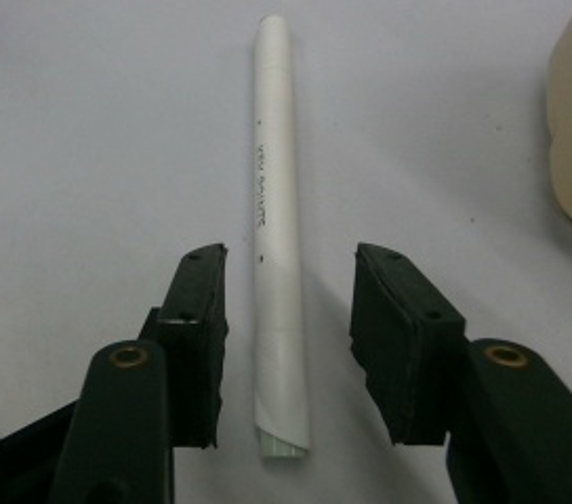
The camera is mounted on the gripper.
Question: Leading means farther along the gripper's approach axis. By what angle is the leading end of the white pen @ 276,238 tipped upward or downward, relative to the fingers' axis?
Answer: up by 45 deg

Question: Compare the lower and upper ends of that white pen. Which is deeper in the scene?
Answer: upper

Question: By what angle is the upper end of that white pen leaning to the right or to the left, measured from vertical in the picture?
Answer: left by 1 deg

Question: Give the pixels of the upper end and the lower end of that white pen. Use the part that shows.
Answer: 272,15 and 280,456

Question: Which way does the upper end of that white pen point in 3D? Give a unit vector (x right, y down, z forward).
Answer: (-0.03, -0.89, 0.45)

